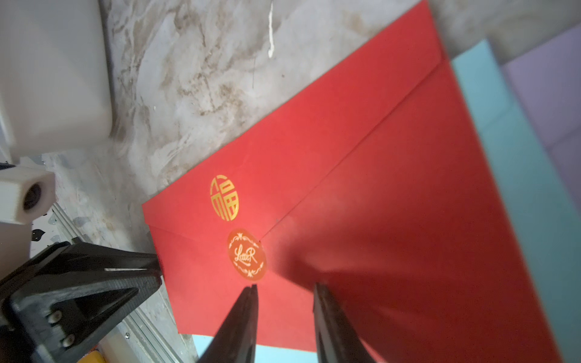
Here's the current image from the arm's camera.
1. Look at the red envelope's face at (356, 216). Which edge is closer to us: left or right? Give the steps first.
Normal (right, down, forward): x=-0.53, y=0.19, z=-0.83
Result: Right
